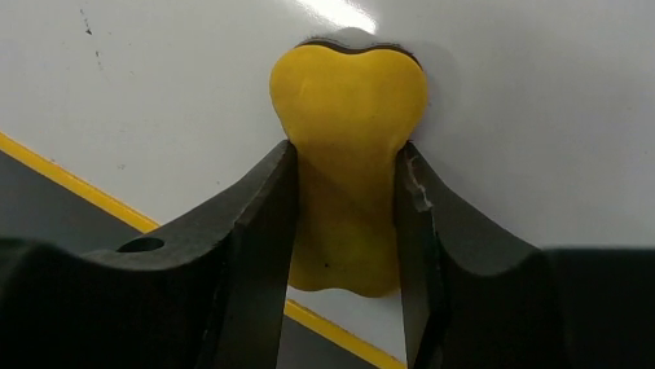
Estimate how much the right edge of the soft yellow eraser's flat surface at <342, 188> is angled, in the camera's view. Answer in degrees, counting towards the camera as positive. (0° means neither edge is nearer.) 5
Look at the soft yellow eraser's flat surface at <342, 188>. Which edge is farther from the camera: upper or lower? lower
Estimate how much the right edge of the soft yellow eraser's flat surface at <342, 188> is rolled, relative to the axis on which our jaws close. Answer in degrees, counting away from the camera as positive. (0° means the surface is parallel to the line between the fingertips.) -1
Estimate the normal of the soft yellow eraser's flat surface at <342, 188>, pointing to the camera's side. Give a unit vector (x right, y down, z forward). (-0.10, 0.47, -0.88)
